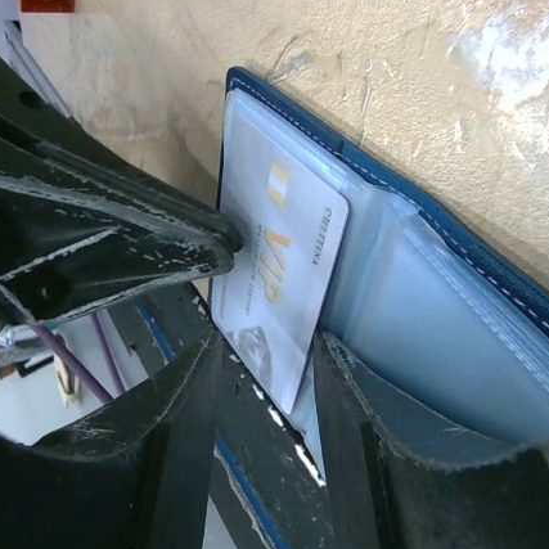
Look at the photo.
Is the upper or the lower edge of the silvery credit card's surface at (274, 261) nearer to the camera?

Upper.

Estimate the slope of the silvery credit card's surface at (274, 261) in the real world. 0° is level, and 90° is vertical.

5°.

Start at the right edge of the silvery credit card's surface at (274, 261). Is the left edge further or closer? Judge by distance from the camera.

Further.

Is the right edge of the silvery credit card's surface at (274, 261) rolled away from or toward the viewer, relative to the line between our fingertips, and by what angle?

56° toward.

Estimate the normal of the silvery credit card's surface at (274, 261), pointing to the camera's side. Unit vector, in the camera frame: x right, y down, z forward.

[-0.82, 0.28, -0.50]

